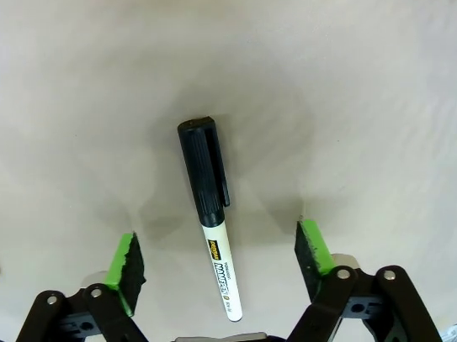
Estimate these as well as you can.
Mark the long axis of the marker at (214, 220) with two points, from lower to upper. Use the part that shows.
(234, 321) and (194, 119)
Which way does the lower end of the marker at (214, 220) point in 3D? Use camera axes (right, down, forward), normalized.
[0.13, 0.86, 0.49]
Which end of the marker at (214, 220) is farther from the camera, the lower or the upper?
Lower
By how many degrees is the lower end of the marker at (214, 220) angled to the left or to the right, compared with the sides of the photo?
11° right
